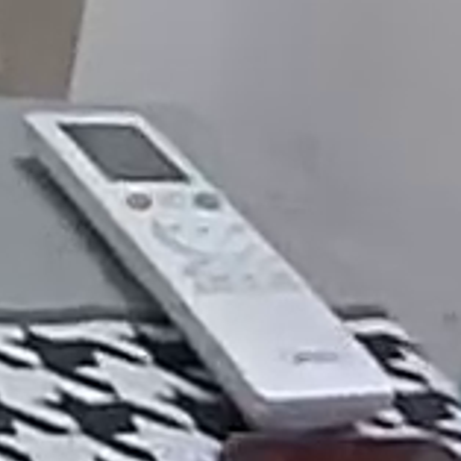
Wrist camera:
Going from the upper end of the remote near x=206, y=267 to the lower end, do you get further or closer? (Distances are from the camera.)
Closer
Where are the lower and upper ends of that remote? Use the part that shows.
x=364, y=443 and x=41, y=95
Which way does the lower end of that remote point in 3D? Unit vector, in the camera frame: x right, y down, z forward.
(0.49, 0.45, -0.75)
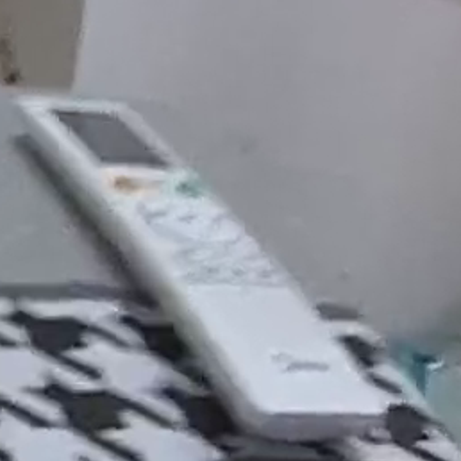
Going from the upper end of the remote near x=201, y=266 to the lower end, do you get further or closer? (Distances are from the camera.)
Closer
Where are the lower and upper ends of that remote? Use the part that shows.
x=347, y=459 and x=37, y=87
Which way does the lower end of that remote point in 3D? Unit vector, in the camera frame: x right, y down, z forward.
(0.49, 0.50, -0.71)
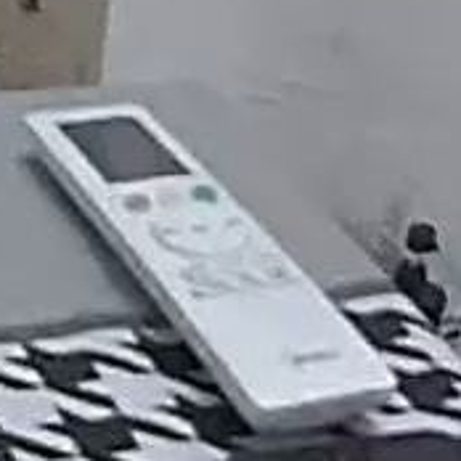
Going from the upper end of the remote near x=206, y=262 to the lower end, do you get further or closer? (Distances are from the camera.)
Closer
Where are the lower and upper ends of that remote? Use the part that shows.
x=359, y=433 and x=46, y=95
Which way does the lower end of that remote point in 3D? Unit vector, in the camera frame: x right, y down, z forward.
(0.49, 0.47, -0.73)
